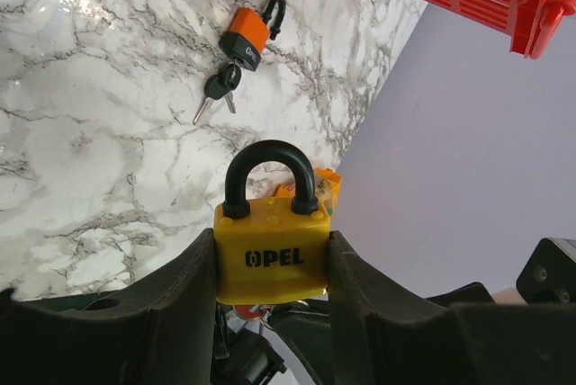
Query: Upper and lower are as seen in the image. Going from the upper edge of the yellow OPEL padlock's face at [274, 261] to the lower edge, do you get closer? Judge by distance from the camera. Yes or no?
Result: No.
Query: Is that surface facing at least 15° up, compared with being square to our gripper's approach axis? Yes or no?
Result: Yes.
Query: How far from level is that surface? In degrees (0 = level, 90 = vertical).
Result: 50°.
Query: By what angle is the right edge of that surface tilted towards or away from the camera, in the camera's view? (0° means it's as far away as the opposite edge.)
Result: 6° away.
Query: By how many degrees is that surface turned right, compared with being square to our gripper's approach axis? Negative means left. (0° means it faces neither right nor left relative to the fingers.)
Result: 8
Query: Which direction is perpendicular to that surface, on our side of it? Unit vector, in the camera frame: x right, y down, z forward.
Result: (0.12, 0.37, -0.92)
